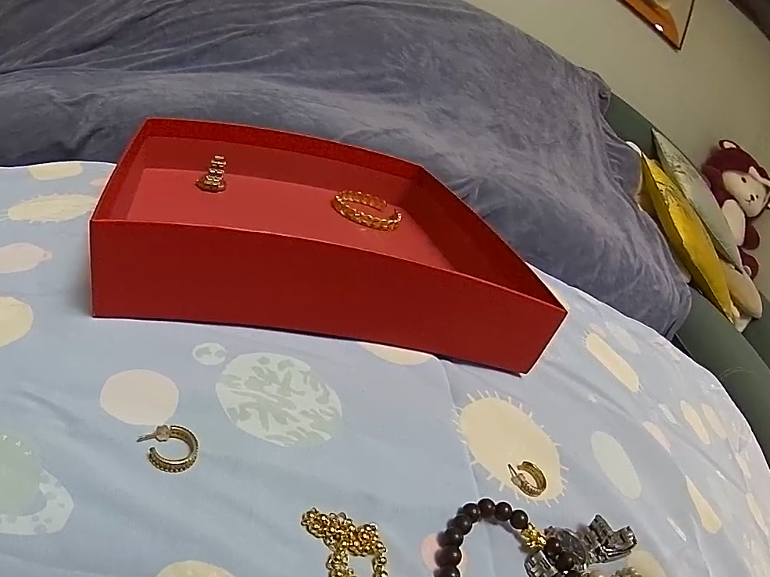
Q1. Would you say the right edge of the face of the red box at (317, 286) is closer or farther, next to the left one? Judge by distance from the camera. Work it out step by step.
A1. Normal (right, down, forward): (0.26, 0.54, -0.80)
Result: Farther

